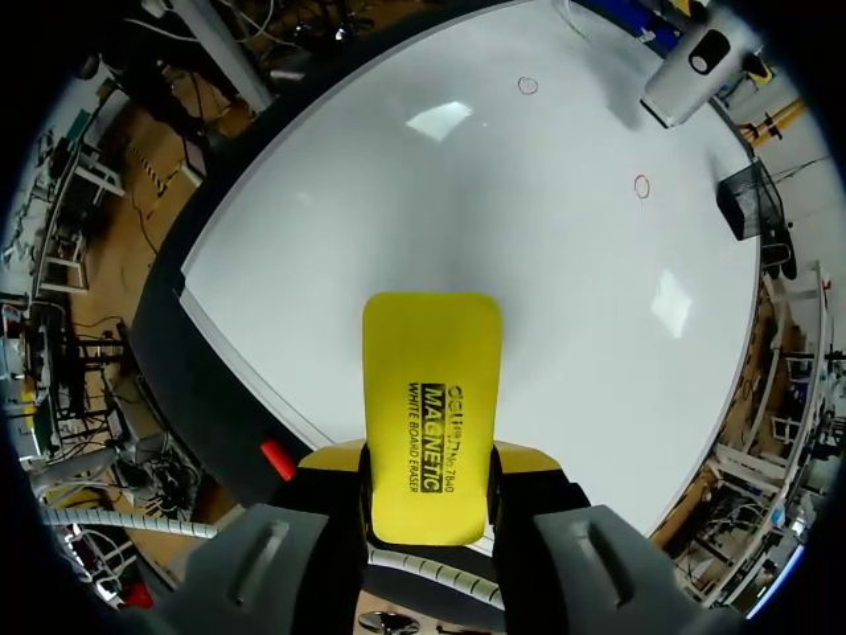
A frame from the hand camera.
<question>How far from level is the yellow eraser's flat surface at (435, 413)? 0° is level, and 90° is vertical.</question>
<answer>1 degree</answer>
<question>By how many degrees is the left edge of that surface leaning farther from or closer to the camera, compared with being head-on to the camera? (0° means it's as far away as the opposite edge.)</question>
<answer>0 degrees</answer>
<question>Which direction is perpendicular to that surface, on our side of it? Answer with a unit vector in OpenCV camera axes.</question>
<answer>x=-0.04, y=-0.04, z=-1.00</answer>
